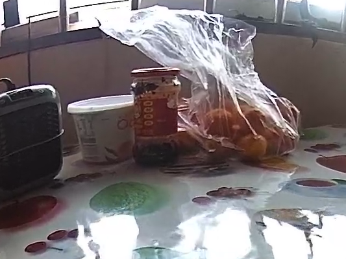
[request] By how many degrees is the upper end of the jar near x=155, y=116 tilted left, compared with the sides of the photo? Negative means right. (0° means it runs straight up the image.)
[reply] 0
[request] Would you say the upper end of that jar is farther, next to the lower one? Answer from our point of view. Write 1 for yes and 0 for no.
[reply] 0
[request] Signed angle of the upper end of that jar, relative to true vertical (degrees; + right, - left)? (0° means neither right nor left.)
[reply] 2
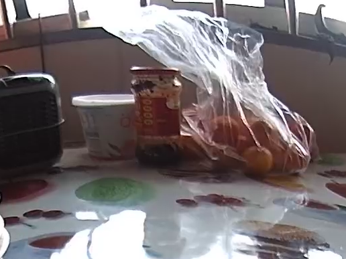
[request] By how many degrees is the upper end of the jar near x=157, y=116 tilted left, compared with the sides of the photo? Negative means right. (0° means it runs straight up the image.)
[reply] 0
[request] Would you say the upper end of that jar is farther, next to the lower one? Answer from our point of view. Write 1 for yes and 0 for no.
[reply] 0
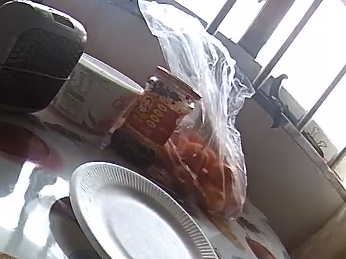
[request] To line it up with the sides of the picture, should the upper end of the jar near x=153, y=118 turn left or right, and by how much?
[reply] turn it 35° left
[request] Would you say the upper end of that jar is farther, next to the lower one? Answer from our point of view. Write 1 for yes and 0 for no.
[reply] 0
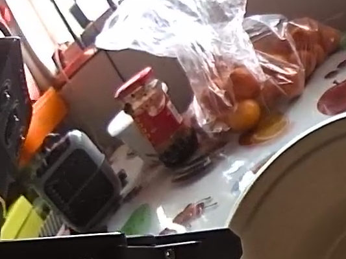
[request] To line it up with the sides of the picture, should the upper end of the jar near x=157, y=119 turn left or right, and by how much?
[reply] turn it 34° right
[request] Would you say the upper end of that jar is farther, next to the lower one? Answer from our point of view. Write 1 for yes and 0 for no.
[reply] 0
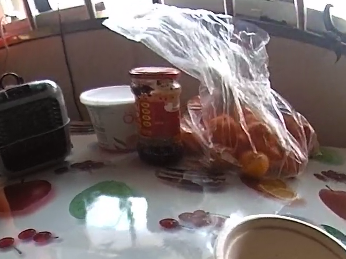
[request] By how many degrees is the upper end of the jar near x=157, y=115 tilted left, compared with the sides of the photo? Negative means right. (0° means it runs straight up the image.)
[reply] 1
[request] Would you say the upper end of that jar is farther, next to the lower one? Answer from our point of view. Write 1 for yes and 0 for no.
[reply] 0
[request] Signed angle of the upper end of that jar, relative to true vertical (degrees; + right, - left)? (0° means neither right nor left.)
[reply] 4
